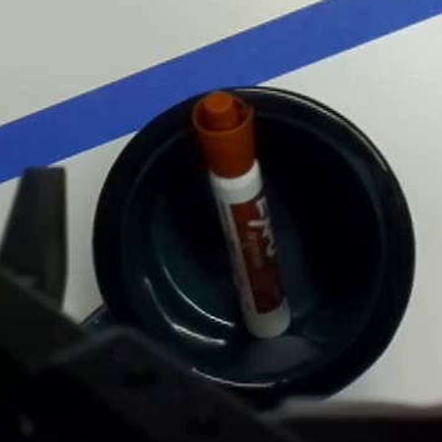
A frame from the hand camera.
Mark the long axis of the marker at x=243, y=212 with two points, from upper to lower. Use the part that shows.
x=214, y=92 and x=273, y=336

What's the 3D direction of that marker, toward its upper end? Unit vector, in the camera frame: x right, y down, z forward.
[-0.17, -0.65, -0.75]

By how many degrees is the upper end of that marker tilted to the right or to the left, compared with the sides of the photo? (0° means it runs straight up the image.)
14 degrees to the left.

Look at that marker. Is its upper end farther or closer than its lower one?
Closer.

